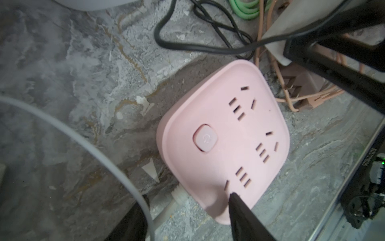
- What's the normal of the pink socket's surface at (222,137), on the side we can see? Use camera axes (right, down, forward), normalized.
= [0.36, 0.03, -0.93]
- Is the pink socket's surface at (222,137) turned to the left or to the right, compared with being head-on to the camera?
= to the right
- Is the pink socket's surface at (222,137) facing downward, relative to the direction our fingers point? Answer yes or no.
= no
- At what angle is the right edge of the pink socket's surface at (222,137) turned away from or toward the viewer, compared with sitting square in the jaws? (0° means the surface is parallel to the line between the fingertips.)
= away from the viewer by 19°
